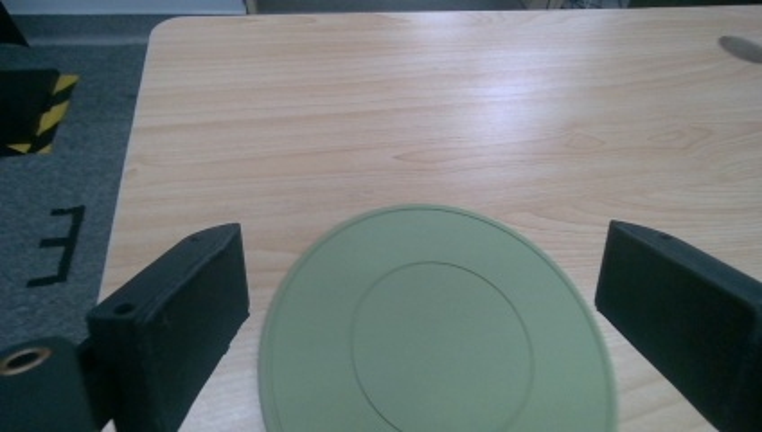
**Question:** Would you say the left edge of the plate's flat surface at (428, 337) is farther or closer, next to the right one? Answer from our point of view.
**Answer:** closer

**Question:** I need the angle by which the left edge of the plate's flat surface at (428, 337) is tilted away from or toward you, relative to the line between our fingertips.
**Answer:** toward me by 5 deg

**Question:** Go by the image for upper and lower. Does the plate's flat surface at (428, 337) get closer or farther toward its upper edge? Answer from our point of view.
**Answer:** farther

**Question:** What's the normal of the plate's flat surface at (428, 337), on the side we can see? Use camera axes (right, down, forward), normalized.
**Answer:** x=0.10, y=-0.59, z=-0.80

